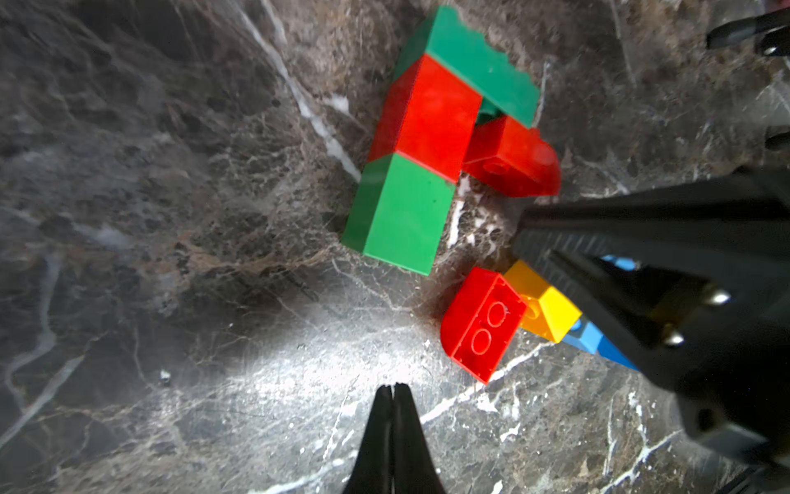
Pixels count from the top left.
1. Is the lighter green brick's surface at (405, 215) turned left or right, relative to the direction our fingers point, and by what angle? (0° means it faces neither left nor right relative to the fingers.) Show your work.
Normal (right, down, forward): [0.40, 0.11, -0.91]
Fingers: [-0.02, -0.47, 0.88]
Result: Right by 24°
